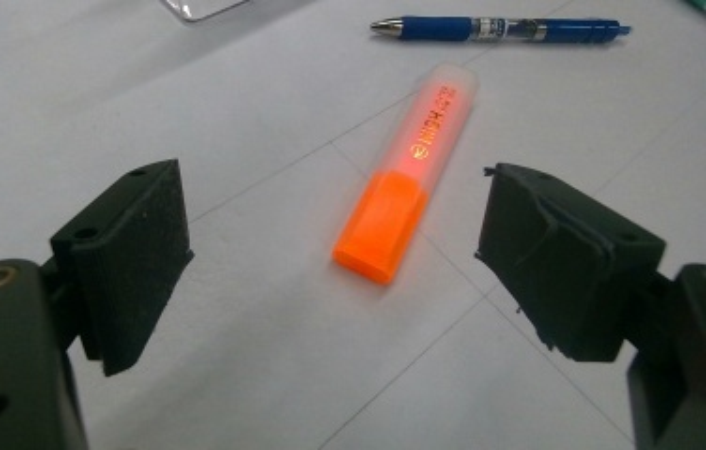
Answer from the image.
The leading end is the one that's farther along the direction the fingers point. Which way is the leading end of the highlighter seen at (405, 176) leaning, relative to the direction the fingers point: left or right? Right.
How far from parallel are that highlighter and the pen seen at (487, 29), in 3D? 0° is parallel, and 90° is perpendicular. 59 deg.
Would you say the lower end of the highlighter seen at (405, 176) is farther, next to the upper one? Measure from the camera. No.
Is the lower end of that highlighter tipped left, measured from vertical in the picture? Yes.
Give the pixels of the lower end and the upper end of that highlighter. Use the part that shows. (354, 273) and (462, 69)
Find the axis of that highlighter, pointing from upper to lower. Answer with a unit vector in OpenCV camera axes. x=-0.43, y=0.76, z=-0.49
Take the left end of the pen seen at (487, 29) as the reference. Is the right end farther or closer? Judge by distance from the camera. Farther.
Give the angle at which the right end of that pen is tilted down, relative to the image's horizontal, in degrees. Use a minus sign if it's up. 1
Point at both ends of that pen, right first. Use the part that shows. (630, 31) and (370, 28)
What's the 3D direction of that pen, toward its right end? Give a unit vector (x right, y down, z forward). x=0.99, y=-0.02, z=0.16
